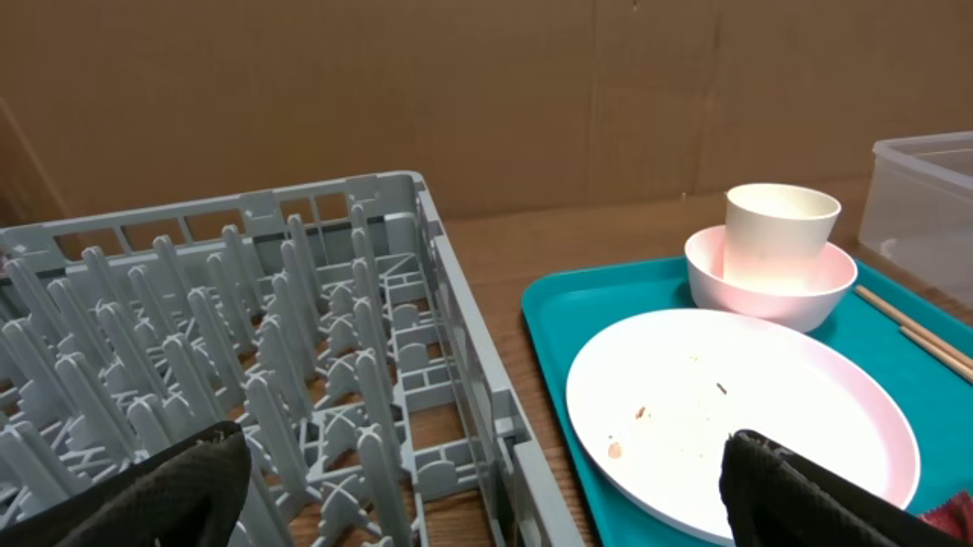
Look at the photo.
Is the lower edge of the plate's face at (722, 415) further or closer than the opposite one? closer
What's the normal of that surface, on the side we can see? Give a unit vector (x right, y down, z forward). [-0.08, -0.85, -0.53]
